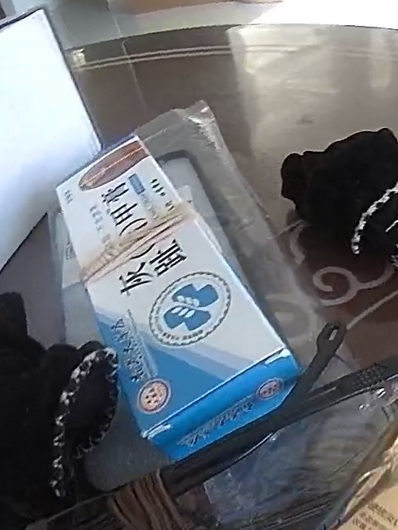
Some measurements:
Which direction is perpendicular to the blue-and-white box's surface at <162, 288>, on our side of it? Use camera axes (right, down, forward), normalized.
[-0.36, -0.65, -0.67]

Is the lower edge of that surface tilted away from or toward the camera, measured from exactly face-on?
toward

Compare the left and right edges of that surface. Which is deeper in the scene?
left

